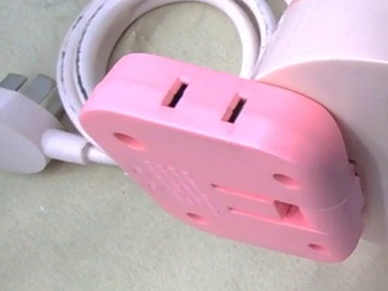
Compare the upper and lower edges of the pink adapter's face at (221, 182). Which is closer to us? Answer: The upper edge.
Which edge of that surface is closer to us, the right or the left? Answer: The right edge.
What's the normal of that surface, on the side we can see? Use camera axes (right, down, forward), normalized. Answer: x=-0.48, y=0.73, z=-0.48
